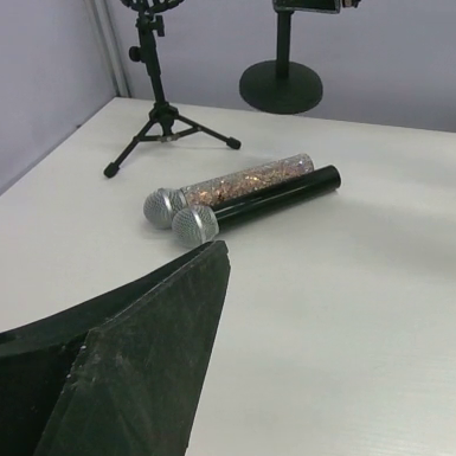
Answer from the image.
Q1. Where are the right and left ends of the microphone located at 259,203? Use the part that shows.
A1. 339,175 and 174,233

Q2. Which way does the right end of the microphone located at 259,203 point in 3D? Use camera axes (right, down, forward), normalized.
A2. [0.89, -0.33, 0.32]

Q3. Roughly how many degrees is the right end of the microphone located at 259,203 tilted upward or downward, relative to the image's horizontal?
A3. up by 20 deg

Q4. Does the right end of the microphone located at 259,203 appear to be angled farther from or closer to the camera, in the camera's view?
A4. farther

